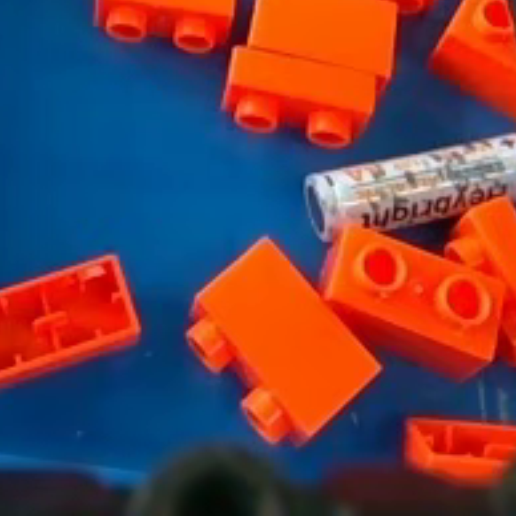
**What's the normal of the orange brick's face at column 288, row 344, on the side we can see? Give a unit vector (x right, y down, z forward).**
(0.10, -0.27, -0.96)

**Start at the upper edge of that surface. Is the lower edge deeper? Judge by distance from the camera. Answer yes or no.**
No

